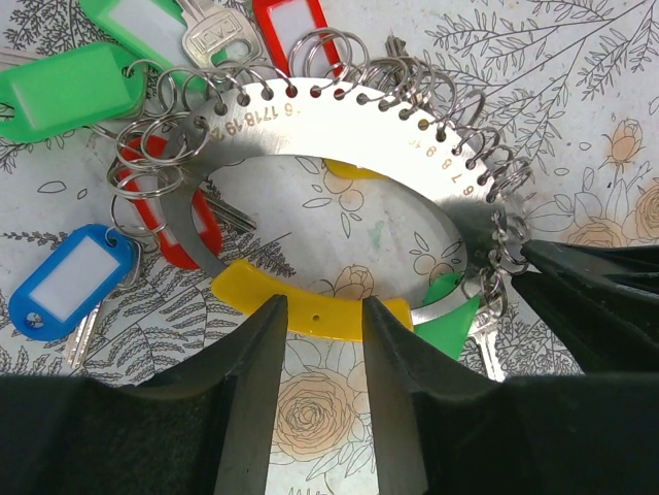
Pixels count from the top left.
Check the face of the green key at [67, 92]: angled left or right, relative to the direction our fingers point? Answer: Right.
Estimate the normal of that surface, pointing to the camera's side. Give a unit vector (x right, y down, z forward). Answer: x=0.21, y=0.17, z=-0.96
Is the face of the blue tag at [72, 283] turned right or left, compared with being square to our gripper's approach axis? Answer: Right.
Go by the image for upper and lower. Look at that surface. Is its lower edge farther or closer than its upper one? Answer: Farther.
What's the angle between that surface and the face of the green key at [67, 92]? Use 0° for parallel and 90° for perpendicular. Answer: 3°.
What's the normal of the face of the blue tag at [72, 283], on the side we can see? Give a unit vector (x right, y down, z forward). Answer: x=0.22, y=0.22, z=-0.95
